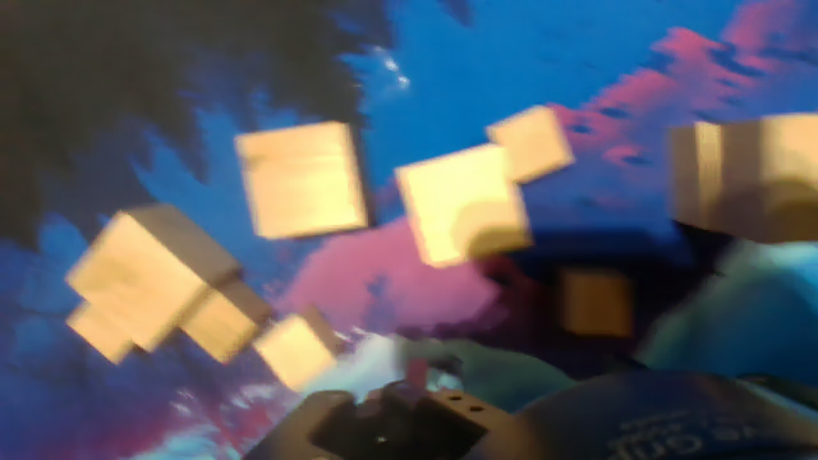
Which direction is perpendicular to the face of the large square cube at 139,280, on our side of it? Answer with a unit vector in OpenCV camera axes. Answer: x=-0.04, y=0.14, z=-0.99
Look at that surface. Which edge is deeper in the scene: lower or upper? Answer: lower
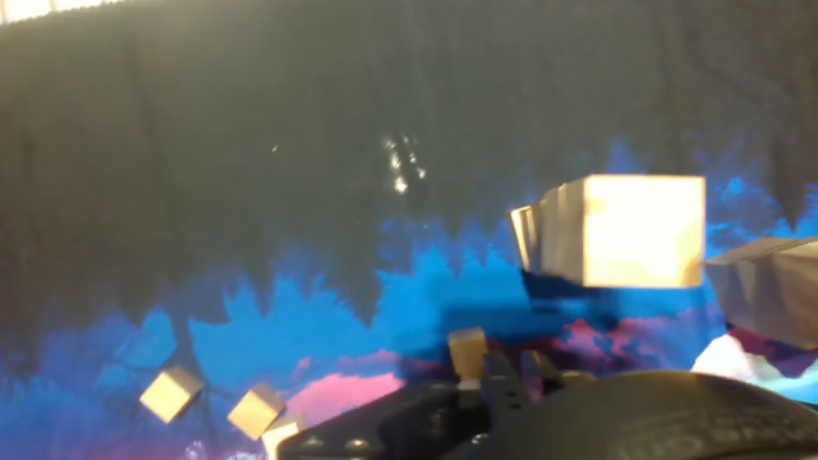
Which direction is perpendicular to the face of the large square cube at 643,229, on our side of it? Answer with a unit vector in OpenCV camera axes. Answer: x=-0.03, y=0.03, z=-1.00
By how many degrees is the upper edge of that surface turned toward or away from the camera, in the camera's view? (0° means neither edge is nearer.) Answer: 2° toward
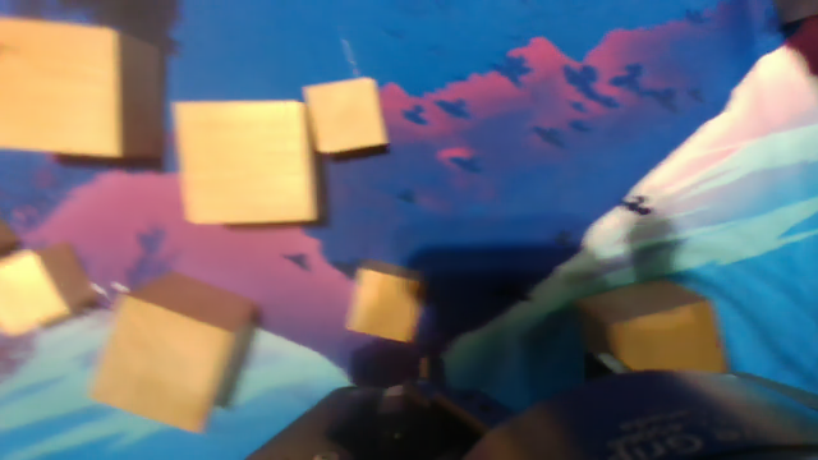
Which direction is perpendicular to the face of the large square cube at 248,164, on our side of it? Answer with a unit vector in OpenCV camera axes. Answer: x=0.06, y=0.12, z=-0.99
